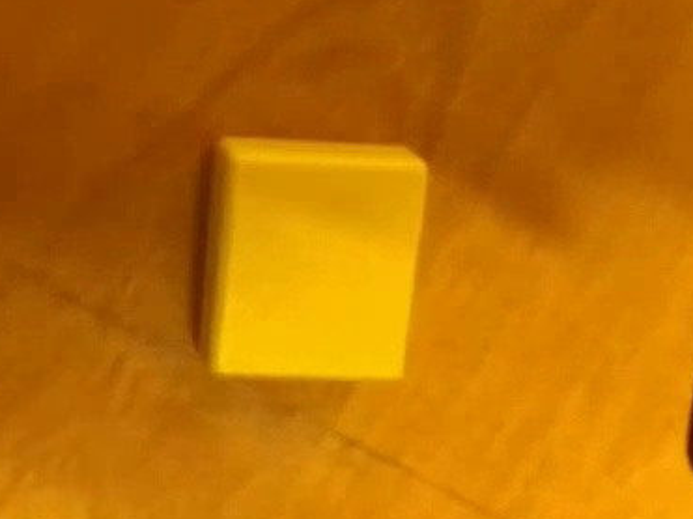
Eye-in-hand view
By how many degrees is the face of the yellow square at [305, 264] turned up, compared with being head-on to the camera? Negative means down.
-18

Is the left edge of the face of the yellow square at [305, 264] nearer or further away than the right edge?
Nearer

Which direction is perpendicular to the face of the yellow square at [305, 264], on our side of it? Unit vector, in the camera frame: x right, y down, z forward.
(0.24, 0.29, -0.93)

